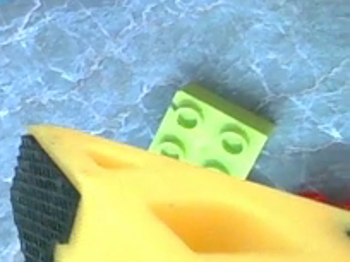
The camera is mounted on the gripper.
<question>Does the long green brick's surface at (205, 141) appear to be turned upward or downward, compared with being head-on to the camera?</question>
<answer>down</answer>
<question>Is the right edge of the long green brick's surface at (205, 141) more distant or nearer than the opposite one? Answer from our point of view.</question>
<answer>nearer</answer>
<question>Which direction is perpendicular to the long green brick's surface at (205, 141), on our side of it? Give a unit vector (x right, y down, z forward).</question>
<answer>[-0.28, 0.24, -0.93]</answer>
